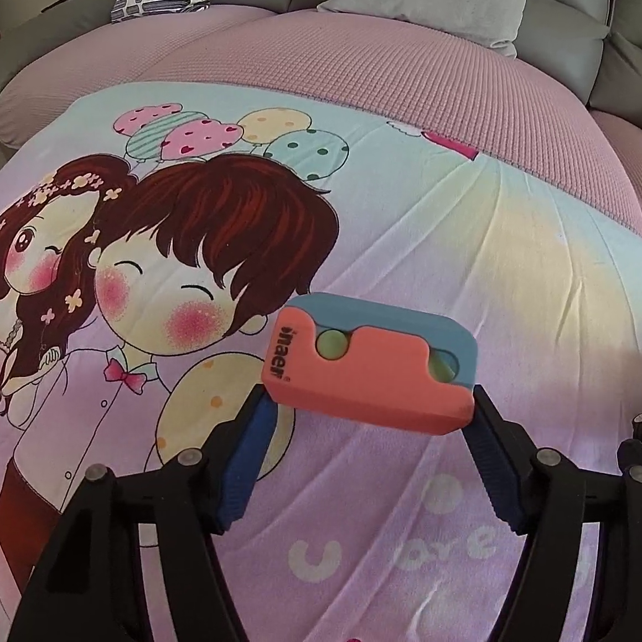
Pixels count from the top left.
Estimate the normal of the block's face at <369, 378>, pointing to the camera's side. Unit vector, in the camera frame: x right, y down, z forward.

[-0.06, -0.40, -0.92]

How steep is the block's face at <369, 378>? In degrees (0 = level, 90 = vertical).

6°

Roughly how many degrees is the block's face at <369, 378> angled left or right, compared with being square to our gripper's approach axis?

4° right

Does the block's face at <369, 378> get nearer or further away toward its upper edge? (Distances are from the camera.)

further away

